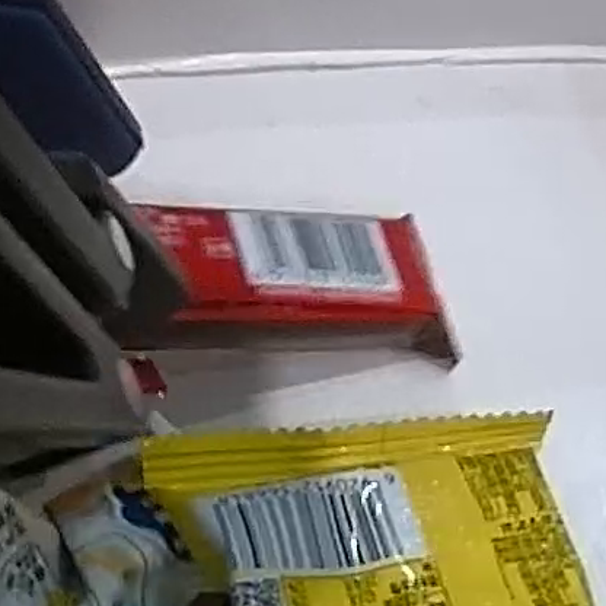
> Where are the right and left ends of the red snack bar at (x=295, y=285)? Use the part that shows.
(x=460, y=282) and (x=131, y=290)
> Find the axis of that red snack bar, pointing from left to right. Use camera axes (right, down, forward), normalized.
x=0.82, y=-0.03, z=0.57
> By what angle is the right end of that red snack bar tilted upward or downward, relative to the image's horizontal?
1 degree upward
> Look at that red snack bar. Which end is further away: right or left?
The right end
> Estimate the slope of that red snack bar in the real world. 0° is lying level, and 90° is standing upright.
25 degrees
